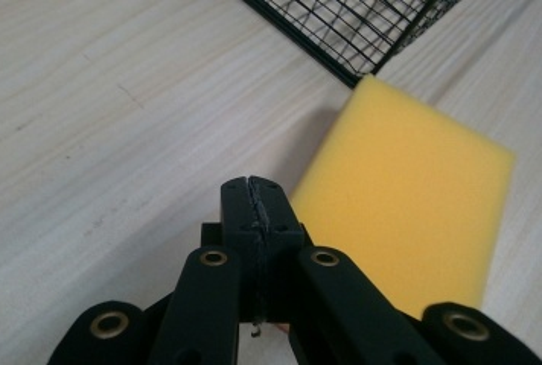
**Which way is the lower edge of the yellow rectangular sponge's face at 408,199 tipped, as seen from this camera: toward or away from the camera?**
toward the camera

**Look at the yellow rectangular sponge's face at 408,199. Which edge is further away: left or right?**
the right edge

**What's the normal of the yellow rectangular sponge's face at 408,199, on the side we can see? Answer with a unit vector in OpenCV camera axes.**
x=0.24, y=-0.38, z=-0.89

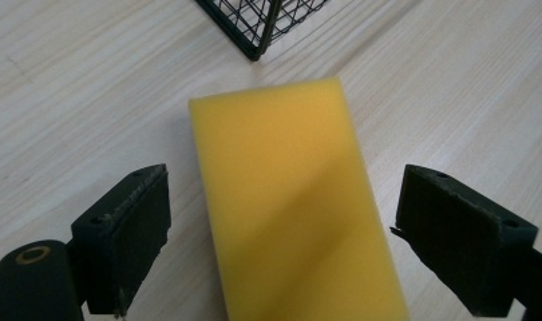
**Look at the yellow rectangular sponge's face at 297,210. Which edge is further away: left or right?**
the right edge

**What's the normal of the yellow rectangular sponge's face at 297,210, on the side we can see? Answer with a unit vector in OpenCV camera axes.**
x=0.15, y=-0.20, z=-0.97

